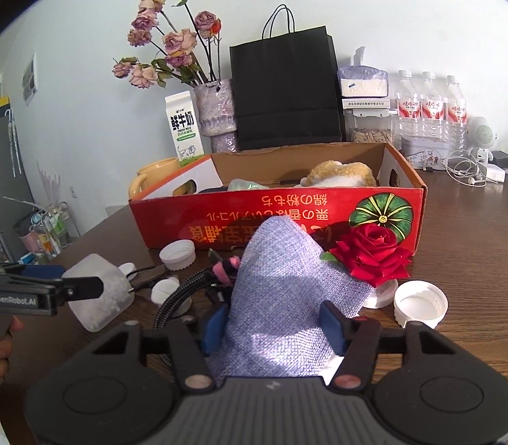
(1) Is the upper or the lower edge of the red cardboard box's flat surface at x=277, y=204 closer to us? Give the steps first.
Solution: Normal (right, down, forward): x=-0.31, y=0.50, z=-0.81
Result: upper
